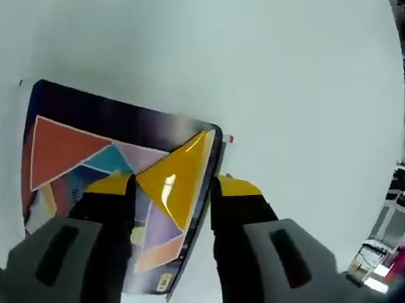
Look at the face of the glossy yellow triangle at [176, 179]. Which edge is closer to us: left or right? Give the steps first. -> Normal (right, down, forward): [0.31, 0.23, -0.92]
Result: left
